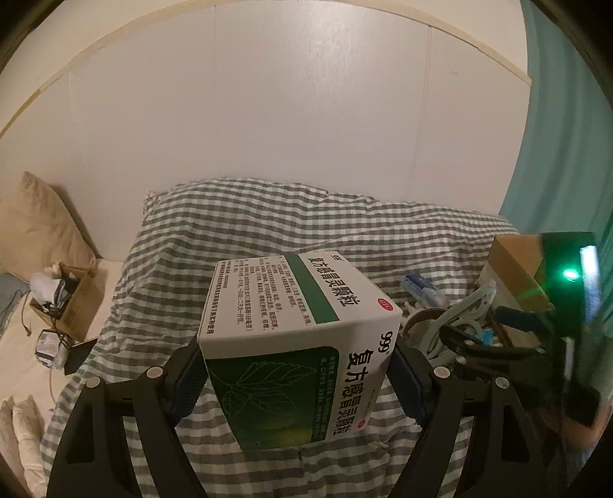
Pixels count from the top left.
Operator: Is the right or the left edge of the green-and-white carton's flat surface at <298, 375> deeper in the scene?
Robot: Right
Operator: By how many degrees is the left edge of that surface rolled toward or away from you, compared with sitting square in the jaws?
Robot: Toward by 11°
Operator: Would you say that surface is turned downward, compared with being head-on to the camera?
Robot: Yep
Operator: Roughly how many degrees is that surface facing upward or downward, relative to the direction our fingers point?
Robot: Down by 4°
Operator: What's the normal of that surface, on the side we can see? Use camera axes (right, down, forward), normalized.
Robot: (0.22, 0.28, -0.93)
